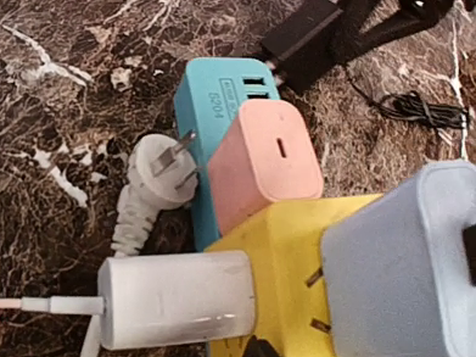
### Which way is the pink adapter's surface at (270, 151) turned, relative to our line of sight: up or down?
up

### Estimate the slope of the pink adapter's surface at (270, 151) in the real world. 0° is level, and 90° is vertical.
2 degrees

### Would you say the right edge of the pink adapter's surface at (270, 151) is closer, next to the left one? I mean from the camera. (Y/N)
N

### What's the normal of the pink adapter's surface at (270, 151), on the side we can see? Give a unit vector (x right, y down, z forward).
[0.31, -0.40, -0.86]

